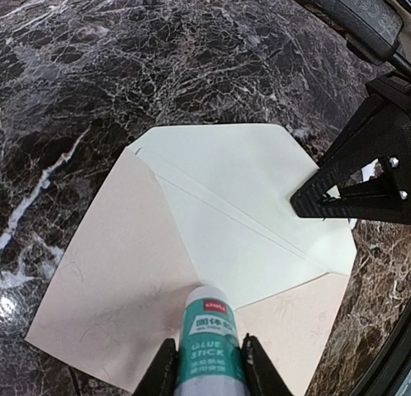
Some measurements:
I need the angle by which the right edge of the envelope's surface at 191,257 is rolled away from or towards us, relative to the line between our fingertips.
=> 18° away
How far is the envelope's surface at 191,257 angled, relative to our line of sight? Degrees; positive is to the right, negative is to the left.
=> 14
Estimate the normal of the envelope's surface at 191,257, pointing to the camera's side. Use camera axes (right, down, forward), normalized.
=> x=0.29, y=-0.22, z=-0.93
